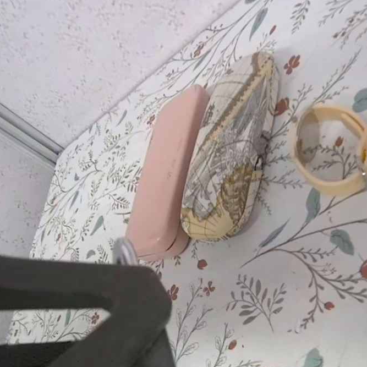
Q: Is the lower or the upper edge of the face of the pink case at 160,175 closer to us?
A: lower
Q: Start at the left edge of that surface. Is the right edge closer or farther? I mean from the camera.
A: closer
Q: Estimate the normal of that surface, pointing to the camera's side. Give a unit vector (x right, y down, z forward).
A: x=-0.71, y=-0.49, z=-0.50
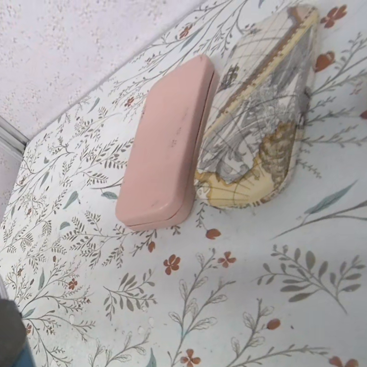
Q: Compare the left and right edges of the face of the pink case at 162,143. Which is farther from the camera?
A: left
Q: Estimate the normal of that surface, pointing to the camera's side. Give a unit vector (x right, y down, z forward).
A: x=-0.52, y=-0.53, z=-0.67
